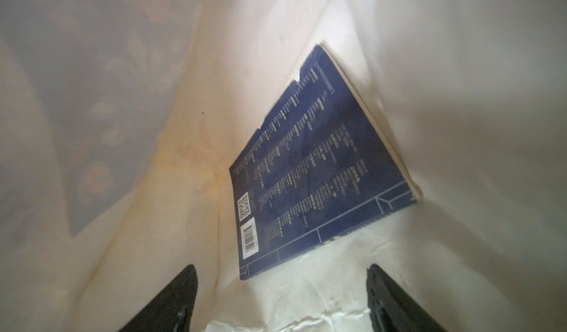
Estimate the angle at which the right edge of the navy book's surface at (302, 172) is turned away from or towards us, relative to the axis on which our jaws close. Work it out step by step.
Normal (right, down, forward): [-0.69, -0.03, -0.72]
Line between the fingertips: [1.00, 0.01, 0.00]
Result: 44 deg towards
